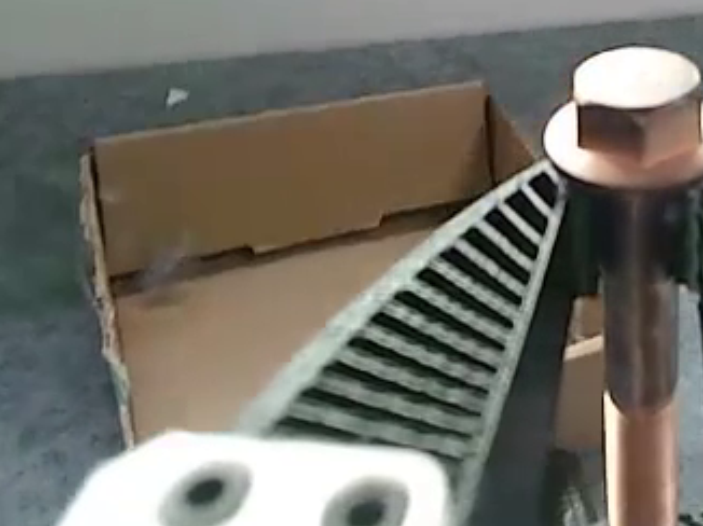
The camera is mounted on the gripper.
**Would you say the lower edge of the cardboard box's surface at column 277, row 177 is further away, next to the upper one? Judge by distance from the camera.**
Yes

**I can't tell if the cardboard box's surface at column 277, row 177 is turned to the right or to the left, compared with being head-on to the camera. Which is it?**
To the right

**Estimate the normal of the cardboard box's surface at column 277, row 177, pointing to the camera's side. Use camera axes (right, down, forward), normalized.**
x=0.29, y=0.32, z=-0.90

